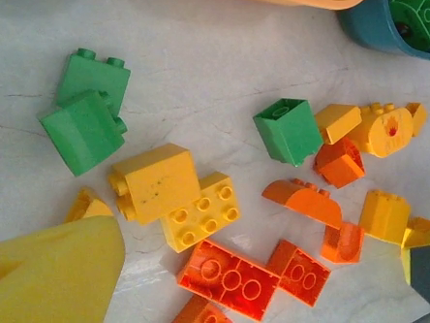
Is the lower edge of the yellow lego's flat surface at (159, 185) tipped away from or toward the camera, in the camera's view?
away
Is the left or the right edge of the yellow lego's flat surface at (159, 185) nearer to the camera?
left
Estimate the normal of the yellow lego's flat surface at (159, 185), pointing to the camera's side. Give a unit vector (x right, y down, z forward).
x=0.43, y=0.18, z=-0.88
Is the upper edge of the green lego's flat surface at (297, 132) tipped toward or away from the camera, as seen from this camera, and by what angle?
7 deg toward
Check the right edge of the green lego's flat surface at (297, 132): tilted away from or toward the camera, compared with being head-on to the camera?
away
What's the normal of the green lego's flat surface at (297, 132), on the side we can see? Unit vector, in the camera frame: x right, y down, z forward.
x=0.43, y=0.17, z=-0.89
